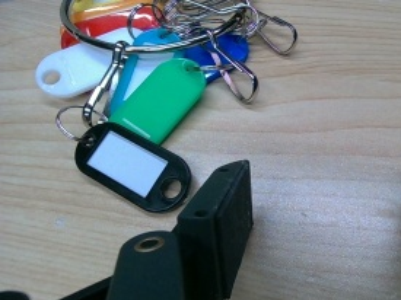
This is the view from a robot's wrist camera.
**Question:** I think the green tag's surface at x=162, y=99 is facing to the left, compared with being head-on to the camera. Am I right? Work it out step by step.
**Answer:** Normal (right, down, forward): x=-0.14, y=-0.31, z=-0.94
Result: yes

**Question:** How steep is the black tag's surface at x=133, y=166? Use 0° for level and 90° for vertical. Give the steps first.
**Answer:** Normal (right, down, forward): x=-0.37, y=-0.35, z=-0.86
Up: x=-0.27, y=-0.54, z=-0.80
Result: 13 deg

